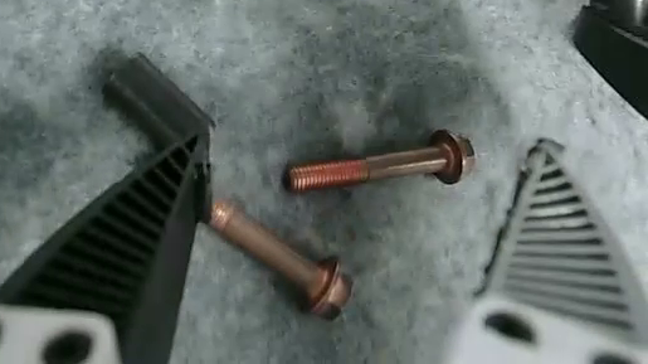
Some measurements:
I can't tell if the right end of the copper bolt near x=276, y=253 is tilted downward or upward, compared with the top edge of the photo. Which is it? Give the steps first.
Ends: right x=347, y=300; left x=209, y=209
Result: down
